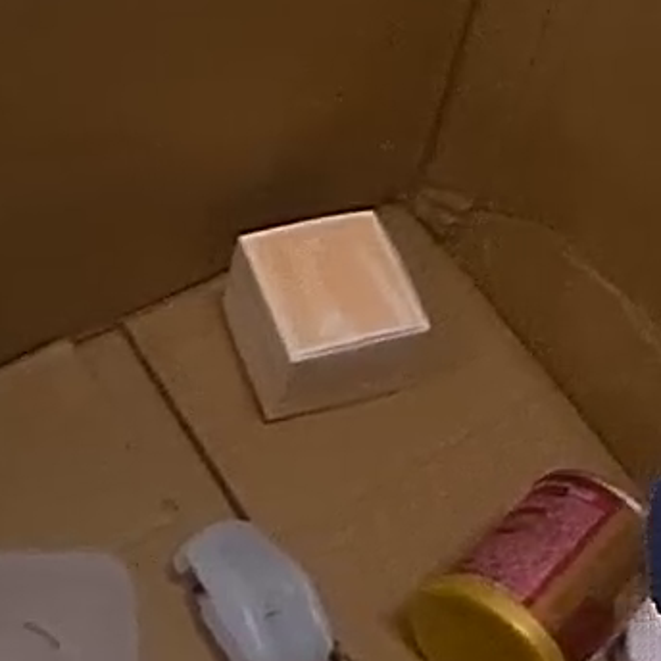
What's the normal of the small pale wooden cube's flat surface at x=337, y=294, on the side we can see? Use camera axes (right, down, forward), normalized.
(0.21, -0.50, -0.84)

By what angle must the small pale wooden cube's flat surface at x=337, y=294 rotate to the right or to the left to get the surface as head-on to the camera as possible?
Turn it left by 14 degrees

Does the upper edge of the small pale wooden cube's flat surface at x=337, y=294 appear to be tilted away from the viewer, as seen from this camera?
Yes

